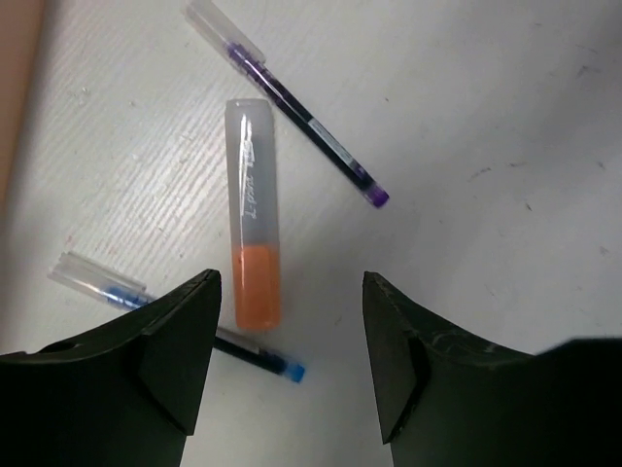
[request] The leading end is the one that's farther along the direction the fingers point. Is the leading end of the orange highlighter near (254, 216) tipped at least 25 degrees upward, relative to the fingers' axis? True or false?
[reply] True
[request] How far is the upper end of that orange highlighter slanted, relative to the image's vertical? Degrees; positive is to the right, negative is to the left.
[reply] -2
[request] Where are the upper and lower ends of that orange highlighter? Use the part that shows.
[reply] (250, 99) and (257, 330)
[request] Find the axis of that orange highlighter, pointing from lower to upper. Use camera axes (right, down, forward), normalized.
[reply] x=-0.03, y=-1.00, z=-0.02
